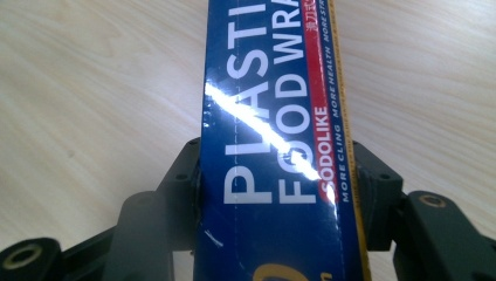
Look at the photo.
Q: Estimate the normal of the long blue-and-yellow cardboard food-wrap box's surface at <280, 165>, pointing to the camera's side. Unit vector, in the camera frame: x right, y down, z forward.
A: (-0.18, -0.32, -0.93)
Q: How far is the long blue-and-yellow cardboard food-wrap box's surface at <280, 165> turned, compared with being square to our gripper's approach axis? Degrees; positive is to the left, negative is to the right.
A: 13
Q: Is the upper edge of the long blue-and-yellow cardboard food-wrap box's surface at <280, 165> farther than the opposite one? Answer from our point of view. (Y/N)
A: Y
